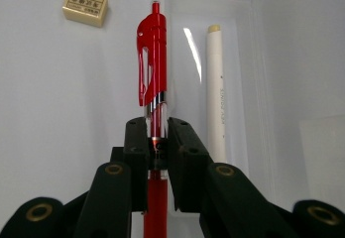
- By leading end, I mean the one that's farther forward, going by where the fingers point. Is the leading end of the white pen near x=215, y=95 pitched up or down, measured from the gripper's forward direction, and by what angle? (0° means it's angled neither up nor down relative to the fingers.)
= Up by 59 deg.
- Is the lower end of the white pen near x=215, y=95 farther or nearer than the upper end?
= Nearer.
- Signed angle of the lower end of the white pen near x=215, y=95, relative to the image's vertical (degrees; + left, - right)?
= -2
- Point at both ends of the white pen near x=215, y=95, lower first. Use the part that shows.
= x=217, y=161 and x=213, y=25
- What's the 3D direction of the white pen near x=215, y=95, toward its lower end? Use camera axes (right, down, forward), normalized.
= x=-0.02, y=0.97, z=-0.23
